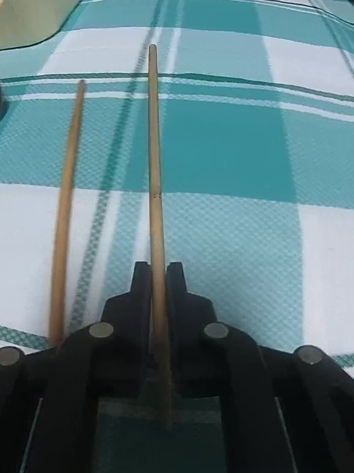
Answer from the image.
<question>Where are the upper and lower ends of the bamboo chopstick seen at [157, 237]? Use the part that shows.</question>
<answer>[150, 44] and [164, 427]</answer>
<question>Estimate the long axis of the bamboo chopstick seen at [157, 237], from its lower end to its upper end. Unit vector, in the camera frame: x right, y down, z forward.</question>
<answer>[-0.06, -0.91, 0.41]</answer>
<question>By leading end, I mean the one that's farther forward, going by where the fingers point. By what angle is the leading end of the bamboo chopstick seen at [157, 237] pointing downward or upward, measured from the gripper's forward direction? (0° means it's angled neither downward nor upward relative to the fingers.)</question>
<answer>42 deg upward.</answer>
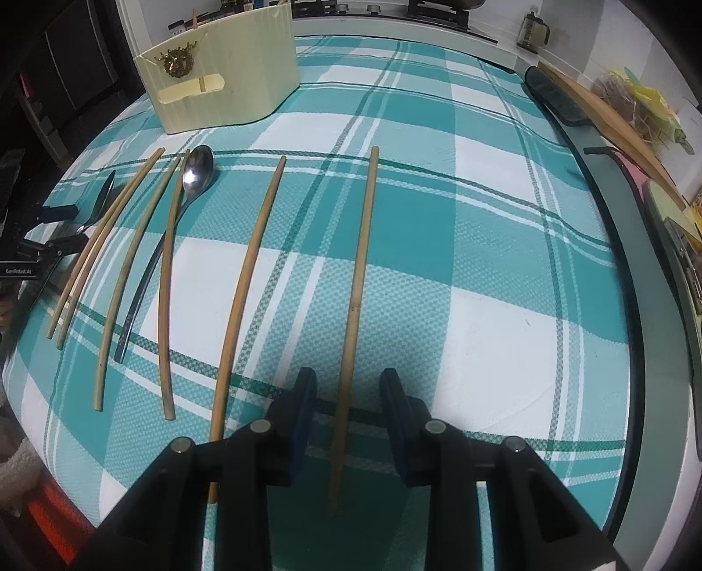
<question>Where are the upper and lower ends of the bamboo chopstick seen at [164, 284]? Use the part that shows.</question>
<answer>[188, 150] and [170, 419]</answer>
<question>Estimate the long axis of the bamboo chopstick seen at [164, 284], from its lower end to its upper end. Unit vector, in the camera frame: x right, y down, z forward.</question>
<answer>[-0.26, -0.87, 0.42]</answer>
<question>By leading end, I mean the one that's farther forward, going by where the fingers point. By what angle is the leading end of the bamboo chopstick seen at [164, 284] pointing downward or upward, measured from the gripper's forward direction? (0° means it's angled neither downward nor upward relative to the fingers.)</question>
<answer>53 deg upward.</answer>
